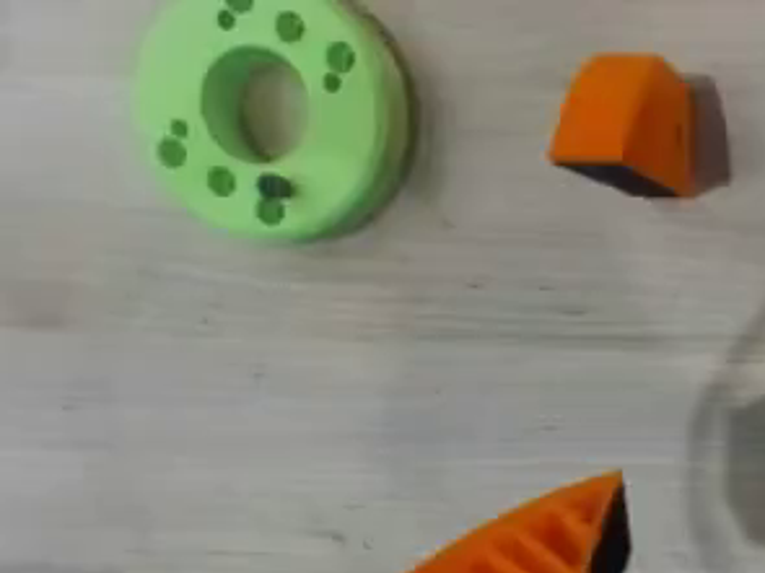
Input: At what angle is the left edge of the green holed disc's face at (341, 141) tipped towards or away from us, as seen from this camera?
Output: away from us by 30°
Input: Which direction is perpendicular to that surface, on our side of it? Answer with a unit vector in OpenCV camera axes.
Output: x=-0.47, y=0.01, z=-0.88
